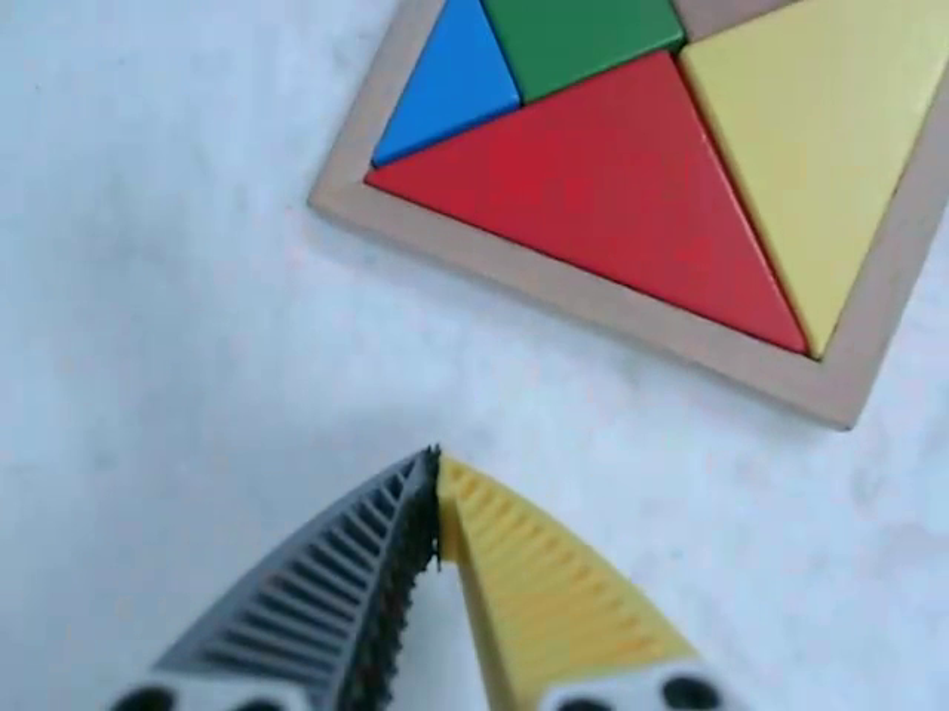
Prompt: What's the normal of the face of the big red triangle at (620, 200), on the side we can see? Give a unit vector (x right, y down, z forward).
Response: x=-0.13, y=-0.15, z=-0.98

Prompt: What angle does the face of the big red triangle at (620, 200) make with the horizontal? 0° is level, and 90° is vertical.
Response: 0 degrees.

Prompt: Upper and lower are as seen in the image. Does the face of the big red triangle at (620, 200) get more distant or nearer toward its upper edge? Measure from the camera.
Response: More distant.

